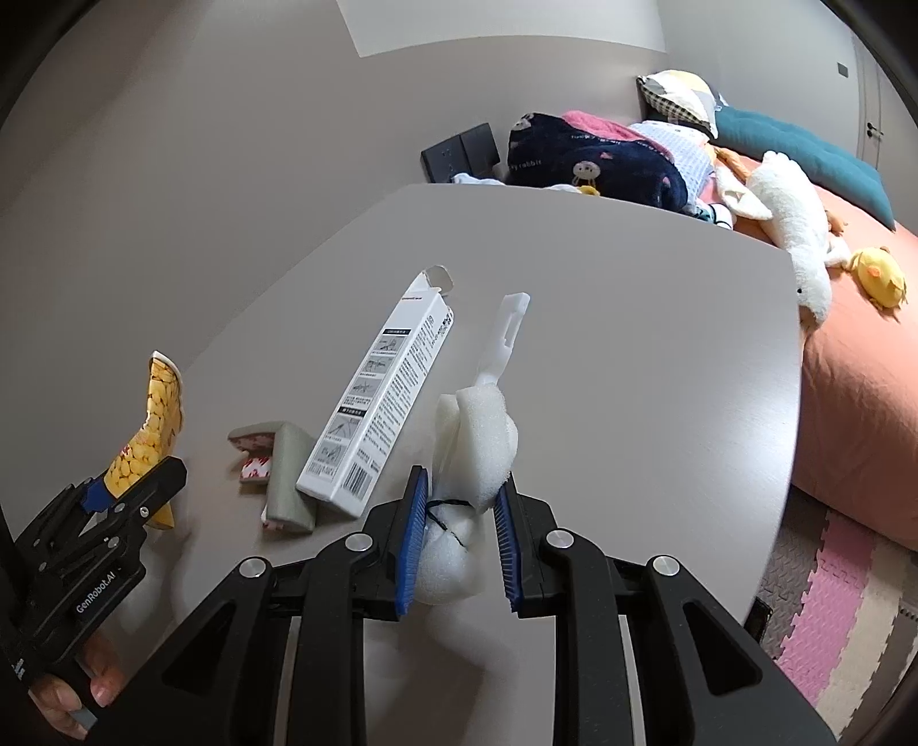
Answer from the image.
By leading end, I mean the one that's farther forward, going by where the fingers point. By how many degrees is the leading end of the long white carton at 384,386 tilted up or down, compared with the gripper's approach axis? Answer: up by 43°
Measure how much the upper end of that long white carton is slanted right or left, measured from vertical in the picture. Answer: right by 27°
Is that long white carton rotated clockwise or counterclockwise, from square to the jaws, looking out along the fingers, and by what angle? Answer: clockwise by 26°
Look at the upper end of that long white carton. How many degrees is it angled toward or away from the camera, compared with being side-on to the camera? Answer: away from the camera by 30°
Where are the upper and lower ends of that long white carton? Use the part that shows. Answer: 448,270 and 327,504
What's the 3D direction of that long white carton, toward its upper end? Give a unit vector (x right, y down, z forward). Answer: x=0.32, y=-0.78, z=0.54
